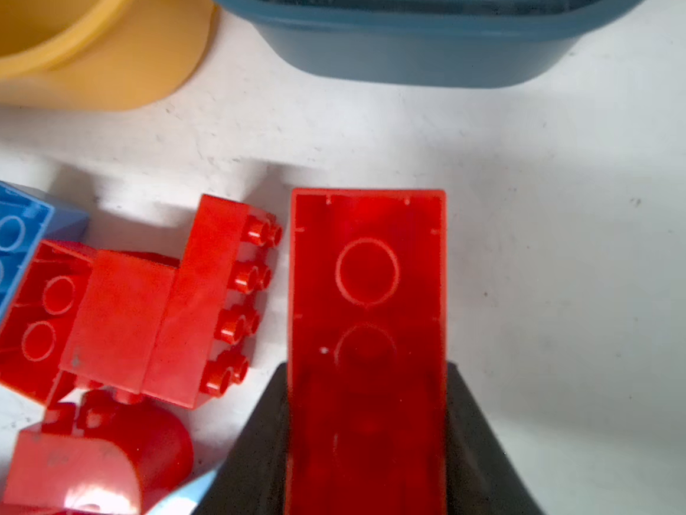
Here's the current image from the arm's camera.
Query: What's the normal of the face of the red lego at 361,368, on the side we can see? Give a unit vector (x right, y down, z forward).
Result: x=-0.09, y=0.11, z=-0.99
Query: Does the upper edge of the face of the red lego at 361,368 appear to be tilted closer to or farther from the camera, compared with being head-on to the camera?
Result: Closer.
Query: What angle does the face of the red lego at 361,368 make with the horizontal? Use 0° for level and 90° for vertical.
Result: 8 degrees.
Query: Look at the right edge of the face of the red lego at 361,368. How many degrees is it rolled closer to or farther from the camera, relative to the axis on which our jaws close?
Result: Closer by 3 degrees.
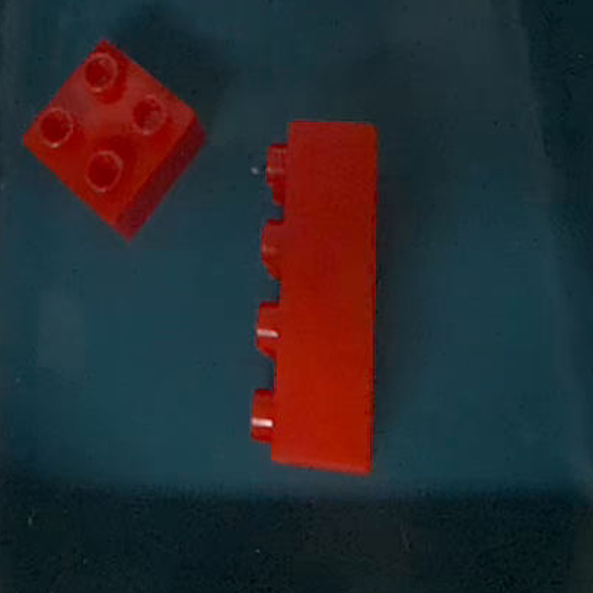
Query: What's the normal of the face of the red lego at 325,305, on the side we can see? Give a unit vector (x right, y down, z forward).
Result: x=-0.06, y=-0.13, z=-0.99
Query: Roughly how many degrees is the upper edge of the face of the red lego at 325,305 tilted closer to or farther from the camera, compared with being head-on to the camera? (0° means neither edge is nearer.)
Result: Farther by 7 degrees.
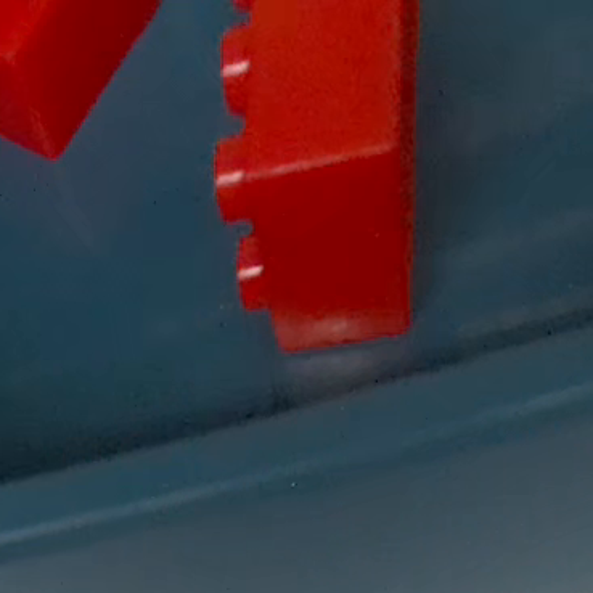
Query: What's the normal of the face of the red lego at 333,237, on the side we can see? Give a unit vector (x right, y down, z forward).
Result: x=-0.06, y=0.76, z=-0.65
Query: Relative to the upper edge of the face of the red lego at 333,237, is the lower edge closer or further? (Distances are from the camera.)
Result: Further.
